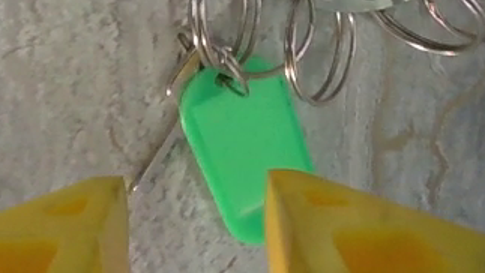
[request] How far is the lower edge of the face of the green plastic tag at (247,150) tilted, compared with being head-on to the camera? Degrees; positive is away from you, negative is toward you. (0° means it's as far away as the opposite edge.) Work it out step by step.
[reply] Normal (right, down, forward): (0.35, 0.44, -0.83)
Result: 29
